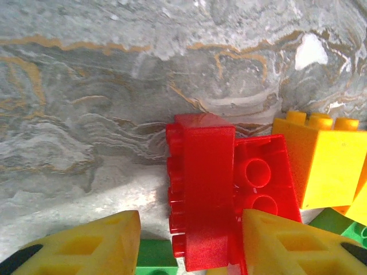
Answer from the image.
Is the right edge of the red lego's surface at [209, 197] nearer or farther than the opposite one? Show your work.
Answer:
Normal (right, down, forward): [0.13, 0.27, -0.95]
Result: Farther.
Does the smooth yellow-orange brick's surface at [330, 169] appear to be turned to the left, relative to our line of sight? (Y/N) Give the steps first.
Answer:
Normal (right, down, forward): [0.23, 0.25, -0.94]
Result: N
